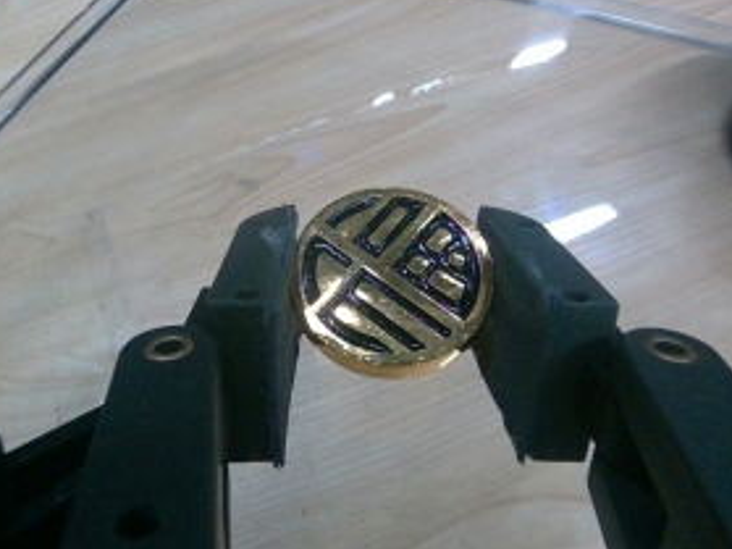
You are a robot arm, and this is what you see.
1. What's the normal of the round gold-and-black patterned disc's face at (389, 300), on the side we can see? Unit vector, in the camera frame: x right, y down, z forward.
x=0.01, y=-0.36, z=-0.93
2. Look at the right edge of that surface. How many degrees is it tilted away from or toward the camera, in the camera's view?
3° away from the camera.
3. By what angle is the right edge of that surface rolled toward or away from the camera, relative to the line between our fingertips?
3° toward the camera.
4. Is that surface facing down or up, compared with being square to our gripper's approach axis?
Up.
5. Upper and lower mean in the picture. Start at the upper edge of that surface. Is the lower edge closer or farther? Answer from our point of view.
Closer.
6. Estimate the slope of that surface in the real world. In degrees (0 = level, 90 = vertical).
9°.
